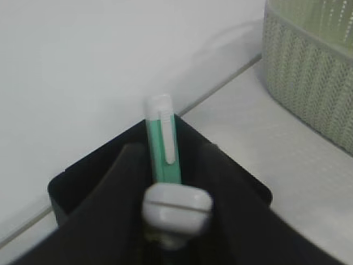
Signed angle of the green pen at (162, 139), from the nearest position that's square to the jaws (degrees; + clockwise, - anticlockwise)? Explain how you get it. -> Ends: upper (156, 95); lower (169, 185)
Axis, lower to upper (right, down, forward): [-0.13, -0.96, -0.25]
Fingers: [-0.02, -0.50, 0.86]
Result: -9
